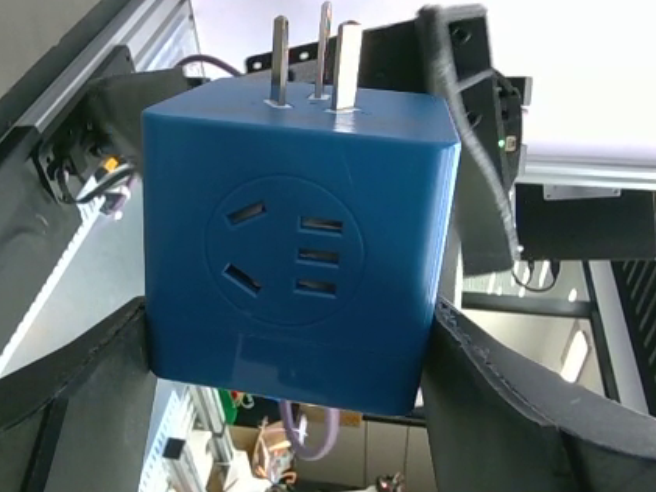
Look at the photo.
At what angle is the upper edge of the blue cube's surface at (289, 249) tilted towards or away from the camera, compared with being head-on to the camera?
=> Towards by 22 degrees
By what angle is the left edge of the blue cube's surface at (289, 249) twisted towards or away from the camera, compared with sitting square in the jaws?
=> Away by 8 degrees
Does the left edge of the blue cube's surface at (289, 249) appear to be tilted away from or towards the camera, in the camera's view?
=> Away
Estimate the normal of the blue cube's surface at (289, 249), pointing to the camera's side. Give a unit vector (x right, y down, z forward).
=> x=-0.09, y=0.37, z=-0.92
